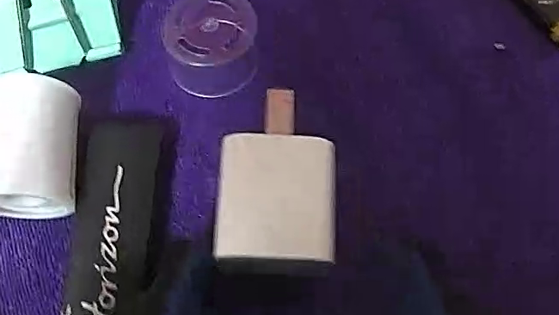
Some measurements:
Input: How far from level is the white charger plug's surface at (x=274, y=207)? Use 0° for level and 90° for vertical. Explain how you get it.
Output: Normal (right, down, forward): [-0.04, -0.32, -0.95]
Up: [0.03, -0.30, -0.95]
Result: 4°.
